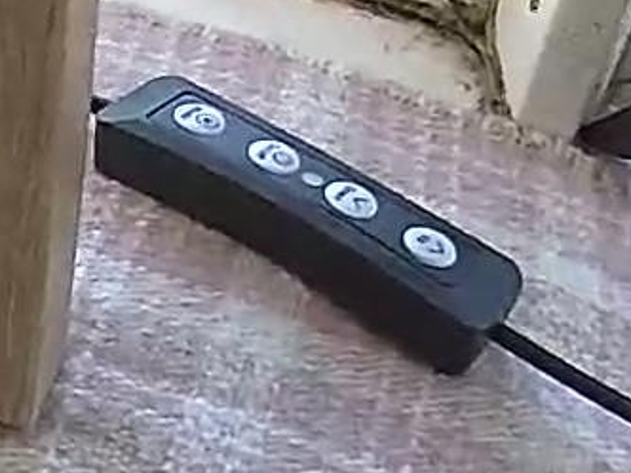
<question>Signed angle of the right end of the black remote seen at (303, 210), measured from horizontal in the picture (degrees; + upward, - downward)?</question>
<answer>-29</answer>
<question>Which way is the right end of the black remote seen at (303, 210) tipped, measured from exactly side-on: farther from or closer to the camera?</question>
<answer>Closer</answer>
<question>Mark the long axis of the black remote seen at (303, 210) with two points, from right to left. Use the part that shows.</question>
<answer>(499, 333) and (97, 106)</answer>
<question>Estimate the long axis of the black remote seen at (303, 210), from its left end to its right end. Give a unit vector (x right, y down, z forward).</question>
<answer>(0.84, 0.47, -0.27)</answer>
